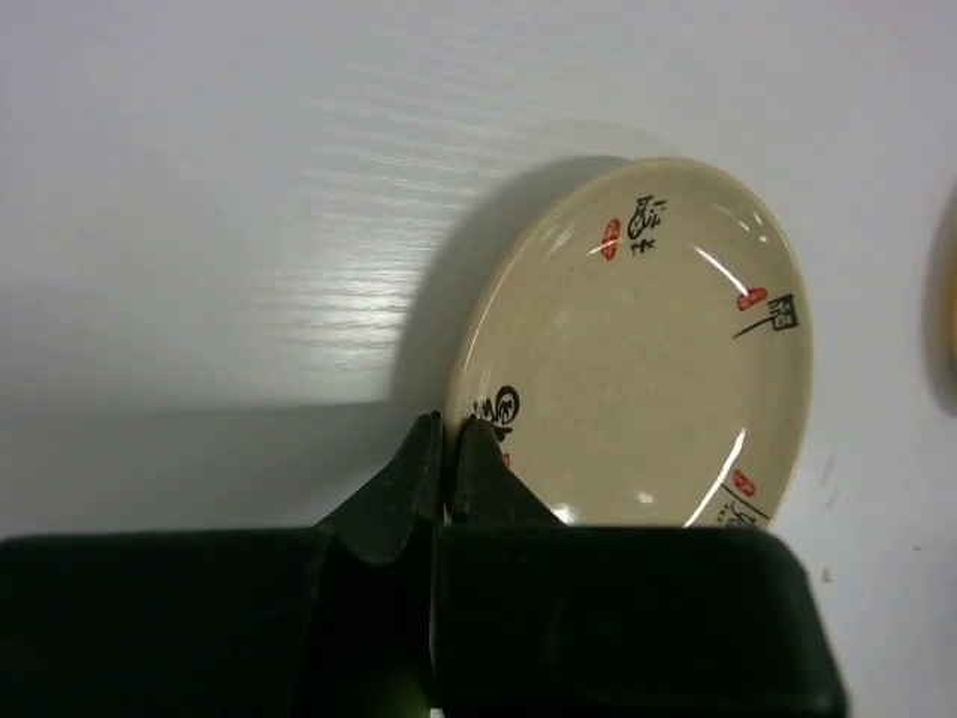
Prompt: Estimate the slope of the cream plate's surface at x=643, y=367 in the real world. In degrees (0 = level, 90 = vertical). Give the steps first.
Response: Normal (right, down, forward): [0.48, 0.18, -0.86]
Up: [0.51, 0.14, -0.85]
Result: 3°

